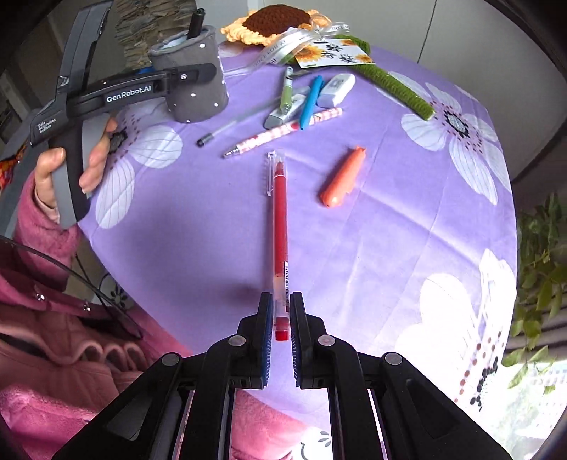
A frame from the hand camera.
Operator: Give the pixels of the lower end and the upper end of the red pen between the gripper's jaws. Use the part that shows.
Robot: [282, 340] and [277, 151]
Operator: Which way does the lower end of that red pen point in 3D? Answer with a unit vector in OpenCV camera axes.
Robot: x=0.03, y=0.88, z=-0.47
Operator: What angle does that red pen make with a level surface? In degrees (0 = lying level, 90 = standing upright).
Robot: 4°
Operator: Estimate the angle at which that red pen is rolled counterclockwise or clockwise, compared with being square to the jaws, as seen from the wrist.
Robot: CCW by 2°
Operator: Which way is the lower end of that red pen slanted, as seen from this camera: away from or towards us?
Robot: Towards
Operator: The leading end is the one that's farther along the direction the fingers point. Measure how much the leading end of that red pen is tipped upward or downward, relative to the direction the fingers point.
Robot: Up by 51°
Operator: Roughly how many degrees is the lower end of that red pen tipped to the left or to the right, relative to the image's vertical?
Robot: Right by 2°
